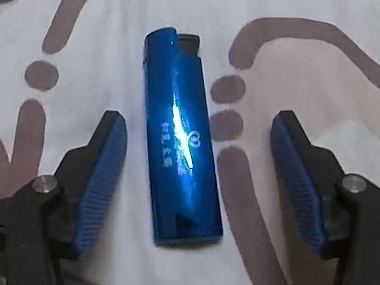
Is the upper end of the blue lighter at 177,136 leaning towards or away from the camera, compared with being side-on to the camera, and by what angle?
away by 19 degrees

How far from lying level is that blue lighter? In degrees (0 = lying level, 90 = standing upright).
2 degrees

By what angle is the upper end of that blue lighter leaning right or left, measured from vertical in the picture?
left by 6 degrees

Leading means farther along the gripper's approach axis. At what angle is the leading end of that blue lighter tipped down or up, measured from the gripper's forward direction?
up by 40 degrees

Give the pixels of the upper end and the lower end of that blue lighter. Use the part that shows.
167,28 and 190,243

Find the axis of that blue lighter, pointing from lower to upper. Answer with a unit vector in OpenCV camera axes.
[-0.11, -0.95, 0.28]

